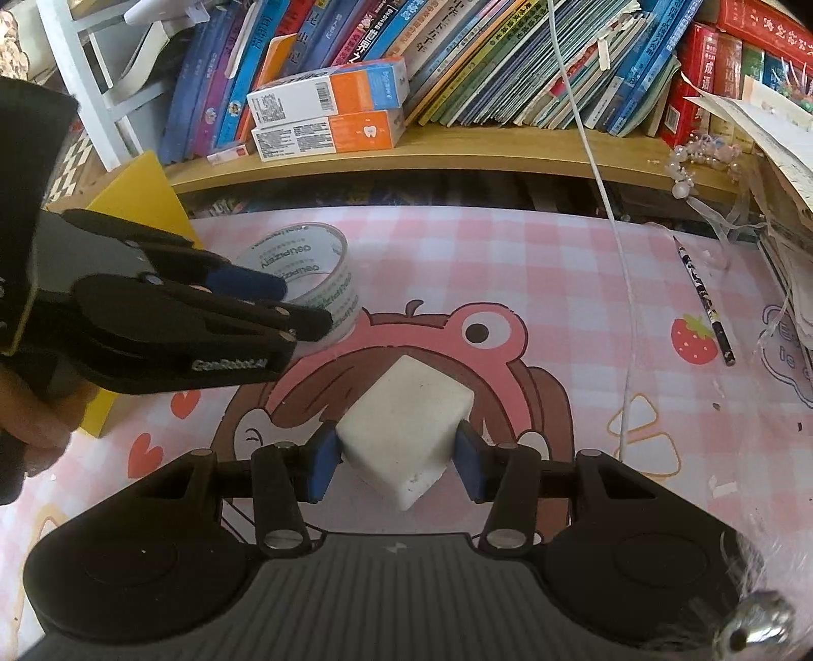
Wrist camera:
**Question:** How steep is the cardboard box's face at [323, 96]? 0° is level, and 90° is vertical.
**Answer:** 89°.

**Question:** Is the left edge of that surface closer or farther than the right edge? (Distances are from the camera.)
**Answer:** Farther.

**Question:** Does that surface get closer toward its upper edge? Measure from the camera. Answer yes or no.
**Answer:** Yes.

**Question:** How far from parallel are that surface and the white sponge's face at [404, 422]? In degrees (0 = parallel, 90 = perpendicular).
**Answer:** 87°.

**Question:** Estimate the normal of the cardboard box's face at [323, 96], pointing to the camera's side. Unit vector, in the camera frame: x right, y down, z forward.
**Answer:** x=-0.19, y=0.76, z=-0.63

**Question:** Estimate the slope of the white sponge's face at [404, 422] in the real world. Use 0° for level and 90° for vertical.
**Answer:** 4°.

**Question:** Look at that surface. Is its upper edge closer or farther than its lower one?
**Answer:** Farther.

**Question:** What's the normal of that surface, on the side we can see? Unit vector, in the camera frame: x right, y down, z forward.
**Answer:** x=-0.10, y=-0.68, z=-0.72

